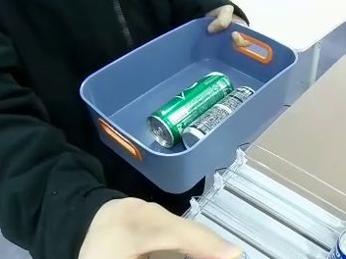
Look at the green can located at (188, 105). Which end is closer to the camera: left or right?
left
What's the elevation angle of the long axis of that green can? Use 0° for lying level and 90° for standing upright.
0 deg
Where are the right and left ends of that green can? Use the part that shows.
(225, 75) and (153, 137)
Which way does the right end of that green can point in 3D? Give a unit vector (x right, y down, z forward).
x=0.66, y=-0.61, z=0.44
